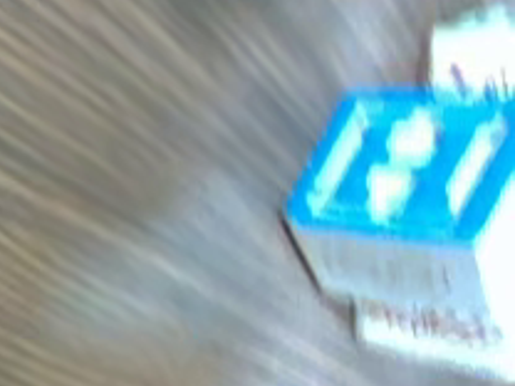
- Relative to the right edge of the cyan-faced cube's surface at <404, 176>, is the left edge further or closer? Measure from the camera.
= Further.
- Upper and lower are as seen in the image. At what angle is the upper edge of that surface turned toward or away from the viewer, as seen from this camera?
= Away by 33°.
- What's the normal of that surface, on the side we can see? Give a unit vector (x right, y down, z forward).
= (-0.28, -0.52, -0.81)
